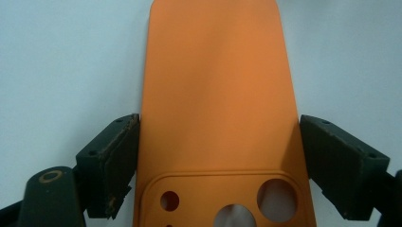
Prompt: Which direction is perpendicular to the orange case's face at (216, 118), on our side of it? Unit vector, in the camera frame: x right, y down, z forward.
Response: (0.00, -0.35, -0.94)

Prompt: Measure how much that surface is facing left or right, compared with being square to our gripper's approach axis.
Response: 0 deg

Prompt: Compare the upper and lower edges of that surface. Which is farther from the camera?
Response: upper

